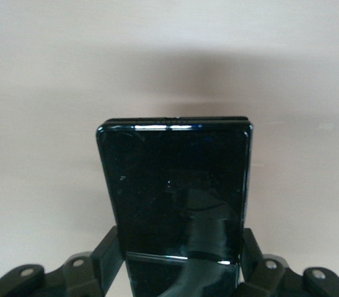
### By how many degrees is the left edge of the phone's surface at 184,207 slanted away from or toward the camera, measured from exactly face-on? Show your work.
Normal (right, down, forward): x=-0.17, y=0.40, z=-0.90
Result: Away from the camera by 8 degrees.

